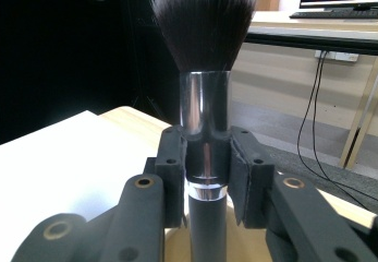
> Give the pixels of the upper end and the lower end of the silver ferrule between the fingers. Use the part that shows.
204,72 and 211,199
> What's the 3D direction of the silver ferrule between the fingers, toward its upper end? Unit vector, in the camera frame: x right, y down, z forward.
x=-0.07, y=-0.95, z=-0.32
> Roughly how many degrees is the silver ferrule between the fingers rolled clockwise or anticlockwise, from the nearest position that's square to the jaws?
anticlockwise by 5°
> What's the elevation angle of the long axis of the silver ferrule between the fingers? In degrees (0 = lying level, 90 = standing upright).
76°
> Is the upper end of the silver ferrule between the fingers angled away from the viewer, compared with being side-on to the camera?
no
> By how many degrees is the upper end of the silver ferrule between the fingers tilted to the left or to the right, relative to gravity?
to the left by 3°
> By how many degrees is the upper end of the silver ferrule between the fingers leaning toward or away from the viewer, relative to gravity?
away from the viewer by 14°
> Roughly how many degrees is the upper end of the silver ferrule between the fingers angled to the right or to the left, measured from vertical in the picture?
to the left by 3°
